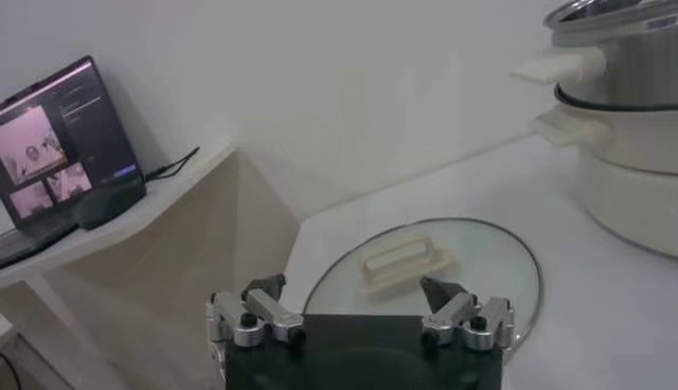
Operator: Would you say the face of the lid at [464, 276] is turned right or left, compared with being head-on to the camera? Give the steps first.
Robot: Normal (right, down, forward): (-0.37, -0.85, -0.38)
Result: left
